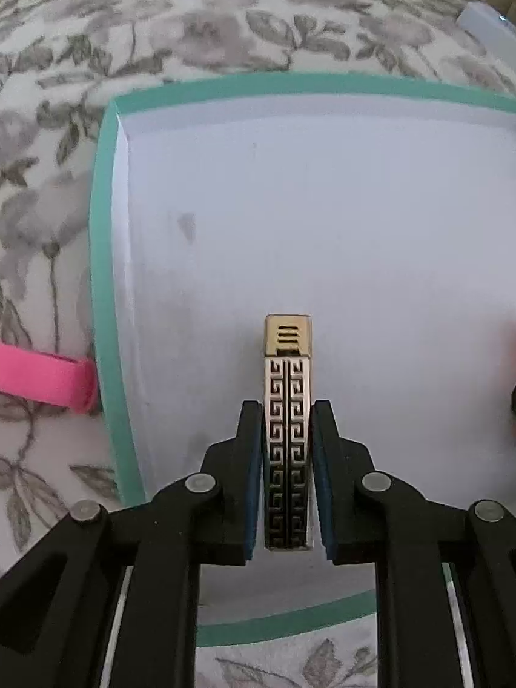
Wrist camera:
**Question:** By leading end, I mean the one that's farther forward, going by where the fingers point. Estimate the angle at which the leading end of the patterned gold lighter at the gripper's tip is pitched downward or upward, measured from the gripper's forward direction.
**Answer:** 55° up

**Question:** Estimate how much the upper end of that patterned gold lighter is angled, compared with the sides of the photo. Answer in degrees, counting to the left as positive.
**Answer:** 0

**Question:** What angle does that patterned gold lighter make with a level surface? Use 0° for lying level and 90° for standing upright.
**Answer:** 5°

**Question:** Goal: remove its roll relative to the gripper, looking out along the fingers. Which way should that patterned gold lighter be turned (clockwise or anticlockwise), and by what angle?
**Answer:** 0°

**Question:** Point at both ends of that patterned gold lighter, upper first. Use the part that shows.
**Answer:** (286, 314) and (286, 549)

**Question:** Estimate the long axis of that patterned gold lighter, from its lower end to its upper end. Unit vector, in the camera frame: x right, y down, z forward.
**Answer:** [0.02, -0.96, 0.26]

